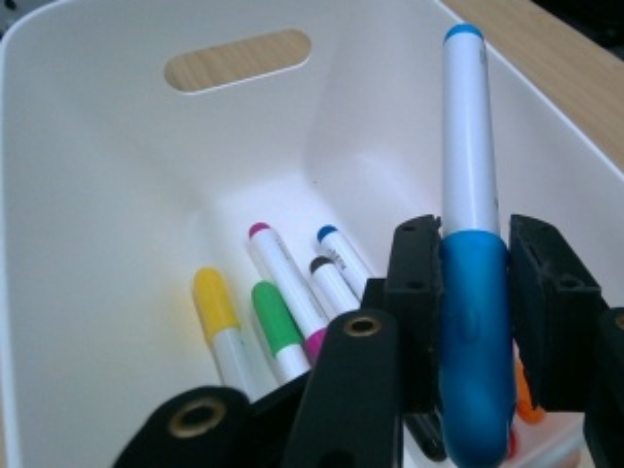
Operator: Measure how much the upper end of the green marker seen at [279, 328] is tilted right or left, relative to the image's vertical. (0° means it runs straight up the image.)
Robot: Left by 23 degrees
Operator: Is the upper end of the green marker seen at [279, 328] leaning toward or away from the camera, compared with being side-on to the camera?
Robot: Away
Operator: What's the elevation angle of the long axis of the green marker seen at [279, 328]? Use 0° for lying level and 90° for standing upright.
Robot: 2 degrees
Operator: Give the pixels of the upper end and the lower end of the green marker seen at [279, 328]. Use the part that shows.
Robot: [259, 282] and [298, 375]
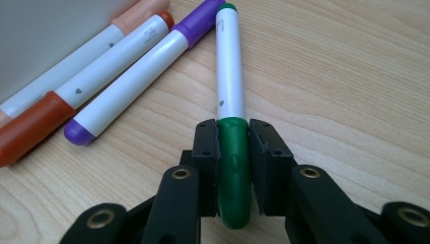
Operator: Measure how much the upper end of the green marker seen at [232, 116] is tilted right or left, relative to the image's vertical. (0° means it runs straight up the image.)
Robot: Left by 2 degrees
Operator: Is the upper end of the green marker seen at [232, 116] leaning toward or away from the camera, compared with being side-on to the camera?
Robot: Away
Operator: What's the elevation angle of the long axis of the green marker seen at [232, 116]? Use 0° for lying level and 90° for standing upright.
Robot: 0 degrees
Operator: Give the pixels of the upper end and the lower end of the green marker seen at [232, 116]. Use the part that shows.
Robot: [227, 3] and [237, 228]
